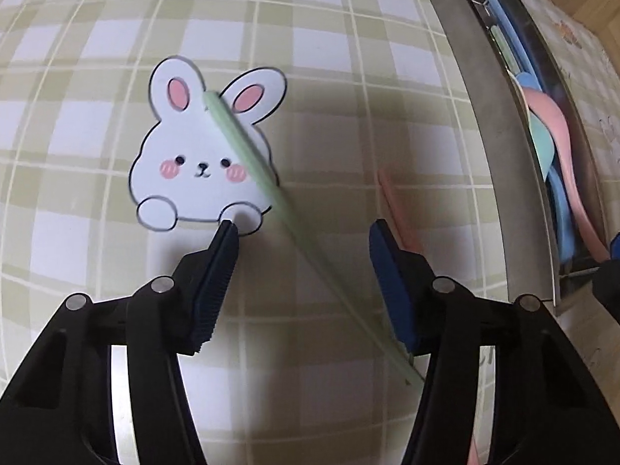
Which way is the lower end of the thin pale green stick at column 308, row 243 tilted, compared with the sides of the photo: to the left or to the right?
to the right
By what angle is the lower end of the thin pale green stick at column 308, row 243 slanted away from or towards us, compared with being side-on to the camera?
4 degrees away from us
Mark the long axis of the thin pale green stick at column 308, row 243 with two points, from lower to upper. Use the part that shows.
column 417, row 386 and column 207, row 90
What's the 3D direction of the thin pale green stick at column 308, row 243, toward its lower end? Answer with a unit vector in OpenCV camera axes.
[0.57, 0.82, 0.02]
